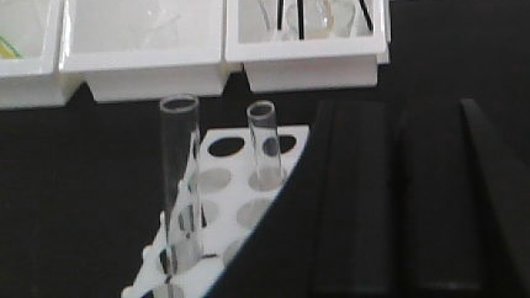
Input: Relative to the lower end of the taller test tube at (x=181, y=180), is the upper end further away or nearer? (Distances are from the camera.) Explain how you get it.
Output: Ends: upper (x=178, y=95); lower (x=184, y=272)
Axis, lower to upper (right, down, forward): [-0.01, -0.81, -0.58]
Result: nearer
